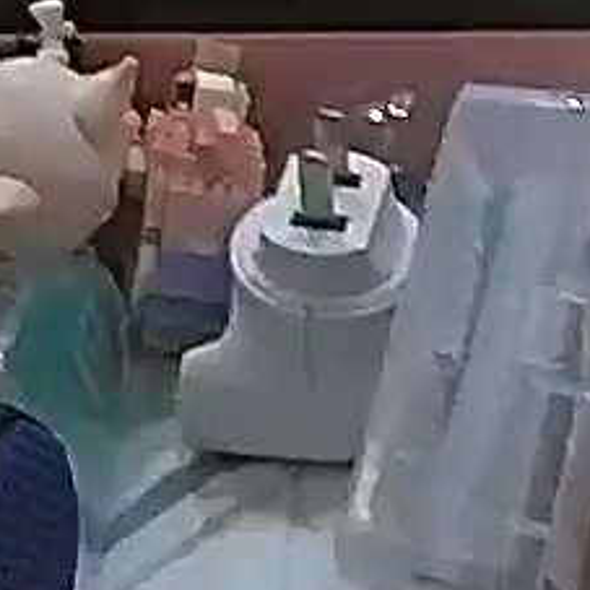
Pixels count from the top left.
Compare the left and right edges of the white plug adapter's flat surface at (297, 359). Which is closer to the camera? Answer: The right edge.
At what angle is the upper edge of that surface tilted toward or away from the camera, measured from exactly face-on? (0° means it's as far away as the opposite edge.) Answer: Toward the camera by 28 degrees.
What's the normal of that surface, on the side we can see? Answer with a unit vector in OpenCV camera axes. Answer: [-0.21, 0.42, -0.88]
